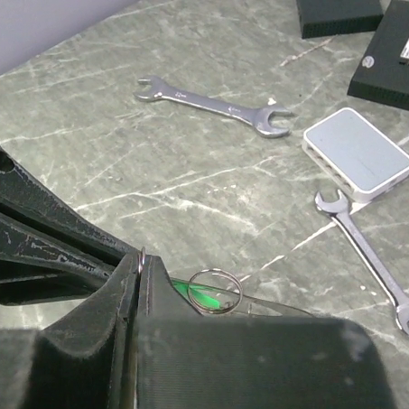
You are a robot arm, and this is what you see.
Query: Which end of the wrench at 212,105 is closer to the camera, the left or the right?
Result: Right.
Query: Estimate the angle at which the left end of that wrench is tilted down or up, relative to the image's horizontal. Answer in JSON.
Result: {"direction": "up", "degrees": 16}
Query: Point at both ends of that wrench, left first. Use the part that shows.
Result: 136,83 and 290,127
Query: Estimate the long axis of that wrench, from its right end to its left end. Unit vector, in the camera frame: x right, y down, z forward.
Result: [-0.88, -0.36, 0.31]
